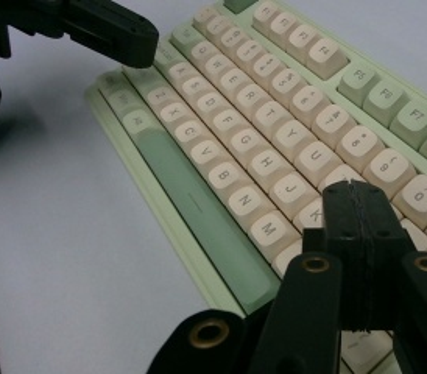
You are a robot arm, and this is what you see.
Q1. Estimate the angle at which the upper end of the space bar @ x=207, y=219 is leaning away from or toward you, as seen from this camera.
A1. Away from me by 38 deg.

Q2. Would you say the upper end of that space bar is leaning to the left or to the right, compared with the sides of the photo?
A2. To the left.

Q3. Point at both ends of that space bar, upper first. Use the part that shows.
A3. x=147, y=130 and x=265, y=303

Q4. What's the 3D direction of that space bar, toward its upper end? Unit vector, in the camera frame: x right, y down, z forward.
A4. [-0.45, -0.64, 0.62]

